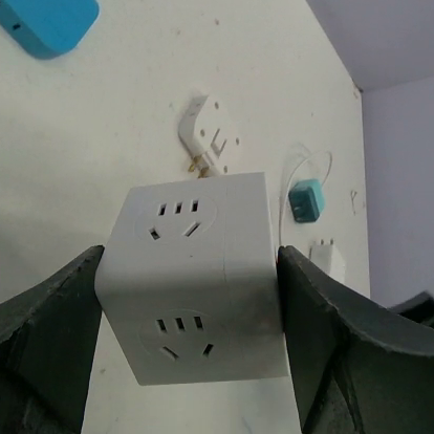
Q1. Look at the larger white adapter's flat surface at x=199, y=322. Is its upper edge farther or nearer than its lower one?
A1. nearer

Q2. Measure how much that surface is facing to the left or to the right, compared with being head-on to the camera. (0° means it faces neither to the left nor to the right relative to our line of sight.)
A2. left by 5°

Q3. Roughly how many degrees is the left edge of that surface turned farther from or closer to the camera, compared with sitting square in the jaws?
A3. farther by 2°

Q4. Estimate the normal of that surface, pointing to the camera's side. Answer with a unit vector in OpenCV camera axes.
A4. [-0.03, 0.60, -0.80]

